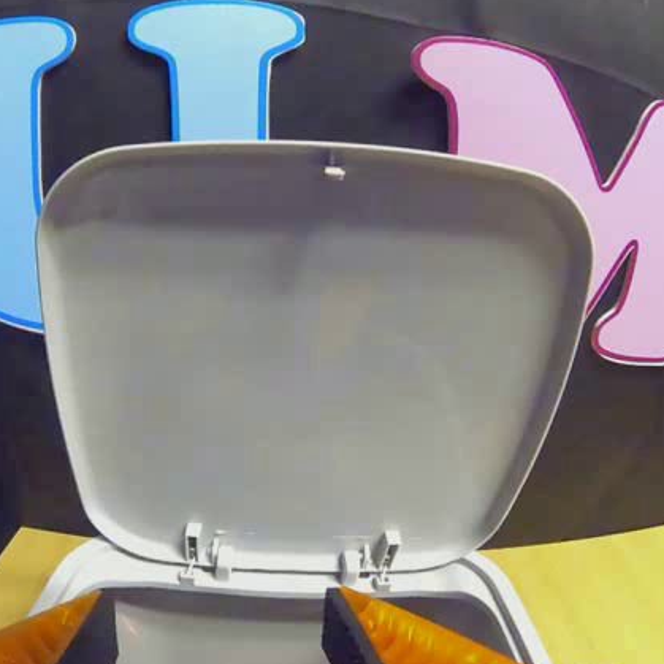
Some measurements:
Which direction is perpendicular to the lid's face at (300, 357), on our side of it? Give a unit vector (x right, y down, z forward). (0.13, 0.40, -0.91)
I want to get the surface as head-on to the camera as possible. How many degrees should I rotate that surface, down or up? Turn it 27° up
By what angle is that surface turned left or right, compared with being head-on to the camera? 5° right
